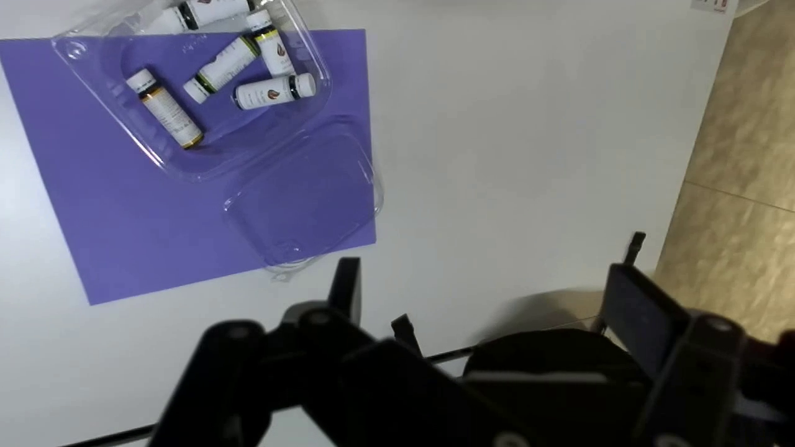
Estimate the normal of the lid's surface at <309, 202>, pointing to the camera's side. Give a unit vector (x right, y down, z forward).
(0.43, 0.35, -0.83)

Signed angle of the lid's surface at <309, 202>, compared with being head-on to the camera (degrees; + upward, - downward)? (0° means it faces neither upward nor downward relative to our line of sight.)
-19

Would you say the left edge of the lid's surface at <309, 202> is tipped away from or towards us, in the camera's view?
Towards

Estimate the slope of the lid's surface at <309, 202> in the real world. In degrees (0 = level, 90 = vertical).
0°

